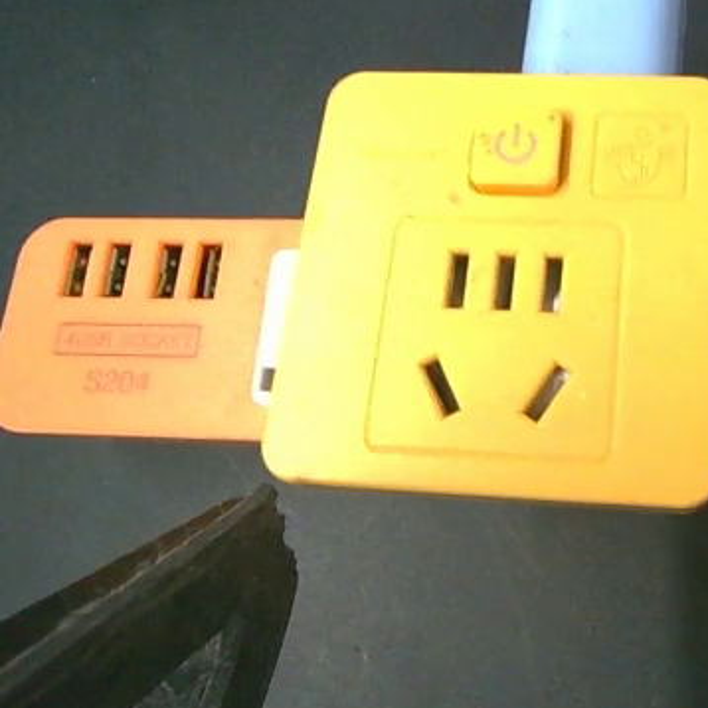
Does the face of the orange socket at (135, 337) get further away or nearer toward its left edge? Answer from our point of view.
Further away.

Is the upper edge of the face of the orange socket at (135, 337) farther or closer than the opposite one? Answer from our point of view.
Farther.

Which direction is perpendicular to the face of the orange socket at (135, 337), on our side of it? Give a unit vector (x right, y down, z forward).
(-0.38, -0.18, -0.90)

